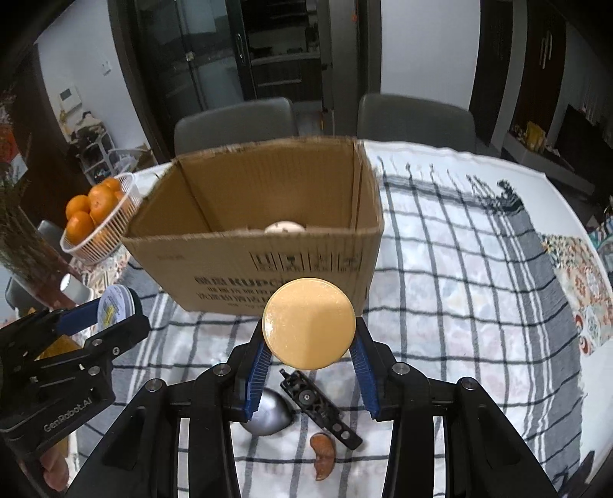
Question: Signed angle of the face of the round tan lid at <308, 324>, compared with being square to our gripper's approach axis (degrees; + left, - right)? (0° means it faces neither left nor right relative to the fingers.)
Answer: -2

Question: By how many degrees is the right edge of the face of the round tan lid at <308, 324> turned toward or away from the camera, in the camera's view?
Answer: Away by 2°

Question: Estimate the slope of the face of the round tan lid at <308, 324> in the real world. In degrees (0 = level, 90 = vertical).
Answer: 23°

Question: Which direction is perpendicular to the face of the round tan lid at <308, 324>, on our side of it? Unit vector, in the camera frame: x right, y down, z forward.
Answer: [0.03, -0.29, -0.96]

